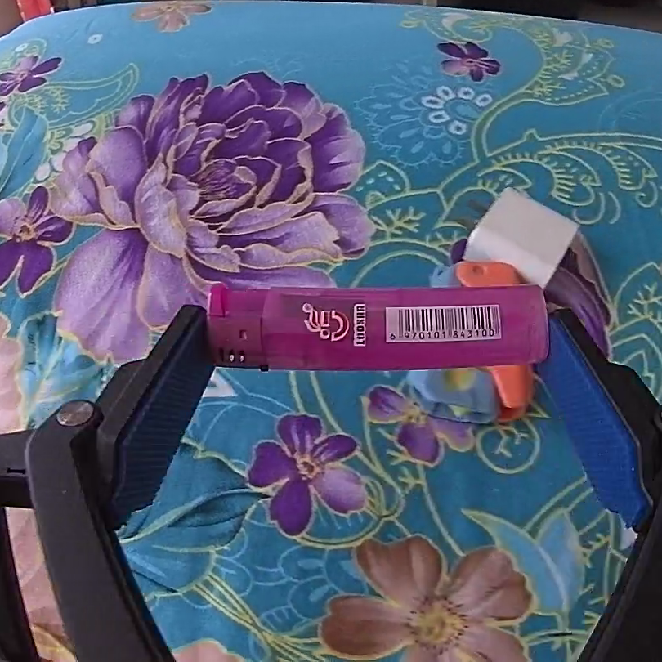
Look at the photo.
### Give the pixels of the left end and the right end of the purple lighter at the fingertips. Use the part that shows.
(207, 328) and (547, 322)

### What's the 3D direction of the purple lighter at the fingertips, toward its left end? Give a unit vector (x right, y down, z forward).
(-1.00, 0.00, 0.04)

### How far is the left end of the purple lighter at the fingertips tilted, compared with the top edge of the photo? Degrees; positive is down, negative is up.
1

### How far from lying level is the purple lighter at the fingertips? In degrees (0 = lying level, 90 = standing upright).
1 degree

